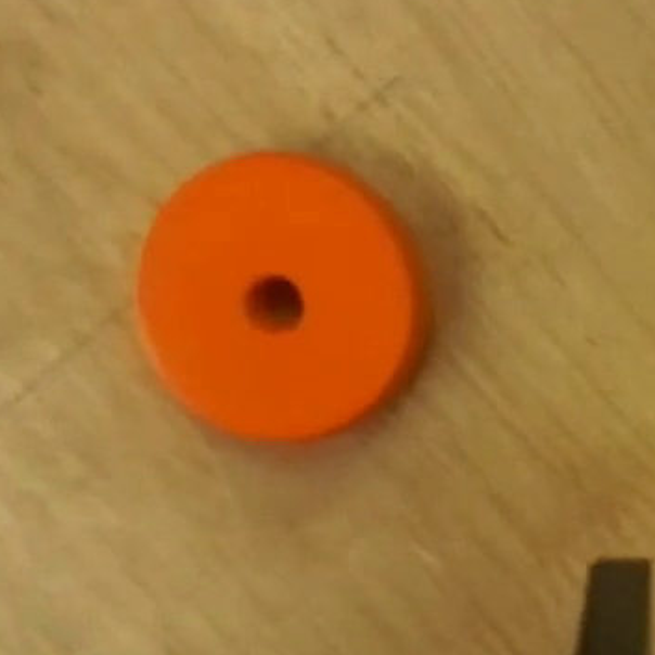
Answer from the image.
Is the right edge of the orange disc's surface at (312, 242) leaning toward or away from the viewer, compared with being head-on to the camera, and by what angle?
Toward by 15 deg.
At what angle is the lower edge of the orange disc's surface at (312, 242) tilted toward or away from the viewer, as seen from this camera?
Away by 3 deg.
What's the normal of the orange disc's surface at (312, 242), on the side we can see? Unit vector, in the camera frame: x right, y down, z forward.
(-0.26, 0.11, -0.96)
